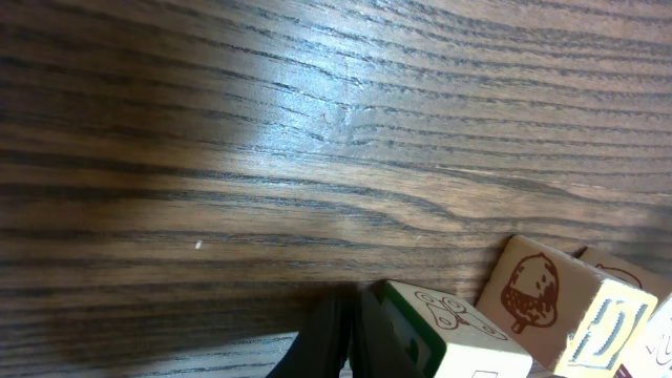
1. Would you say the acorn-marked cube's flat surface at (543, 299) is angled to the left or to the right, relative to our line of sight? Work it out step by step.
Normal (right, down, forward): [-0.84, -0.31, -0.44]
Result: to the left
